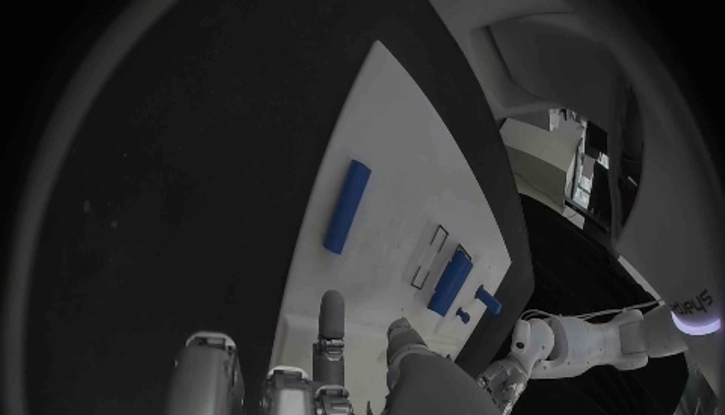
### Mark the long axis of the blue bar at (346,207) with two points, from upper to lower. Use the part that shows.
(362,163) and (331,251)

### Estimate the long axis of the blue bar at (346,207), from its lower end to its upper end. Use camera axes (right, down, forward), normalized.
[0.41, -0.91, 0.01]

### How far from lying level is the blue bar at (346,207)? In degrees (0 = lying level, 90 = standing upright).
0°.

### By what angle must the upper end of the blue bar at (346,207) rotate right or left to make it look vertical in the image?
Turn it 19° left.

